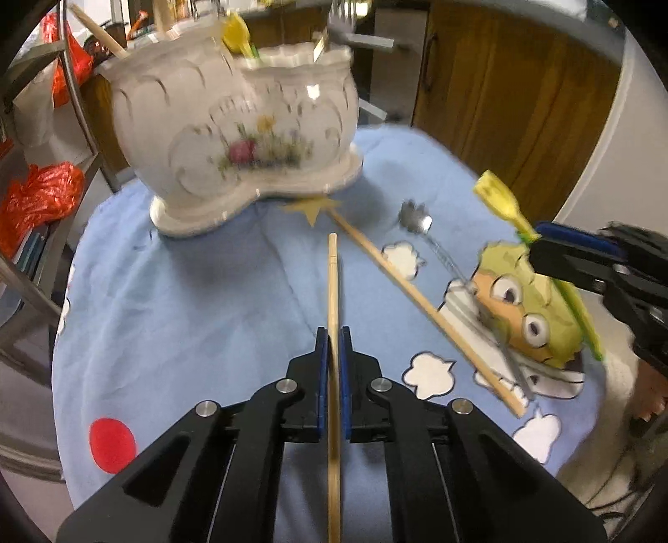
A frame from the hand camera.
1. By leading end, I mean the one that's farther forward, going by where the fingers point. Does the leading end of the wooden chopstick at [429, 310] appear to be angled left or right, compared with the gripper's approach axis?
left
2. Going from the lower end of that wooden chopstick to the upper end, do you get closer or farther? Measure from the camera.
farther
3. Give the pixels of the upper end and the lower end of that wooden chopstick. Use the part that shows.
[327, 208] and [522, 416]
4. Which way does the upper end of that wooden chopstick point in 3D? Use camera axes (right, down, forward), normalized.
(-0.59, -0.67, 0.45)
